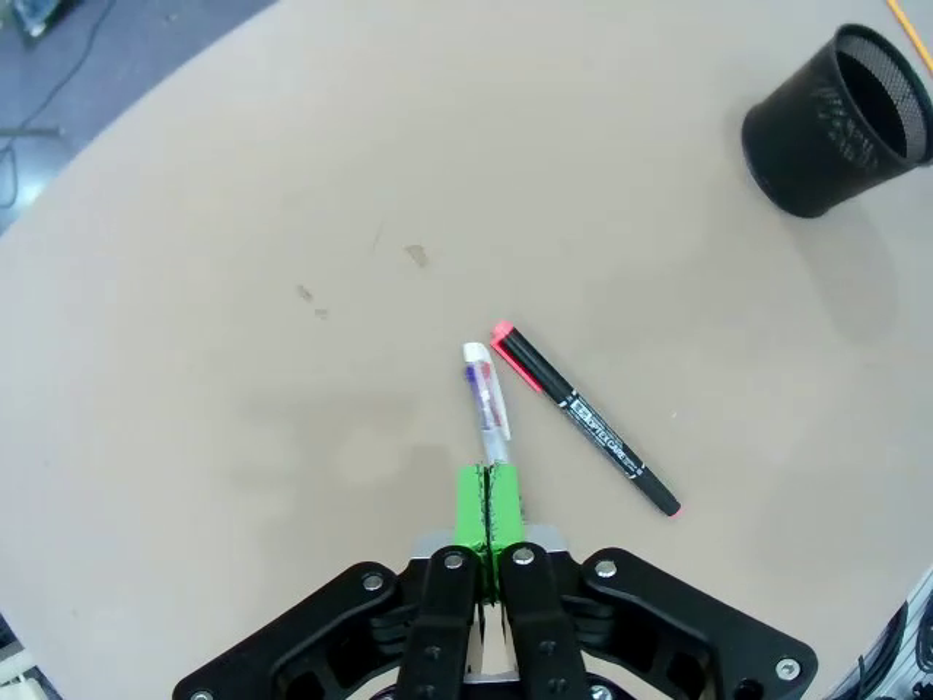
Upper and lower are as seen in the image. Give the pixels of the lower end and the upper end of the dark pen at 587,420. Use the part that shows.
678,514 and 495,328
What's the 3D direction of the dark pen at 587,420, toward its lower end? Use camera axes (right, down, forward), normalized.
x=0.71, y=0.70, z=-0.02
